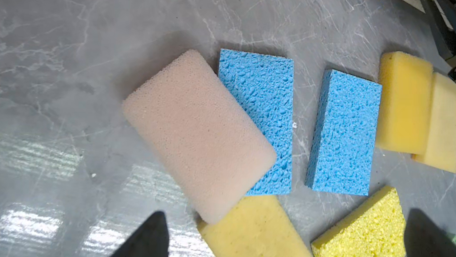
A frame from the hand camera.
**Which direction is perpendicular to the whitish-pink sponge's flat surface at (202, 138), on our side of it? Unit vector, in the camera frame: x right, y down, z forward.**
[0.07, -0.06, -1.00]

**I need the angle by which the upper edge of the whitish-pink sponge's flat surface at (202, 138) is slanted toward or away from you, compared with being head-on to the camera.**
Away by 2°.

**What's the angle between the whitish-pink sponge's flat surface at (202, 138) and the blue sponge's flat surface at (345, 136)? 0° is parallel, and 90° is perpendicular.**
17°.

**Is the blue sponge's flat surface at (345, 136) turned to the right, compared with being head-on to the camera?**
Yes.

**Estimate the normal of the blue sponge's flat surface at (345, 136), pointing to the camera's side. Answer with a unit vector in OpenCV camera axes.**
[0.29, 0.13, -0.95]

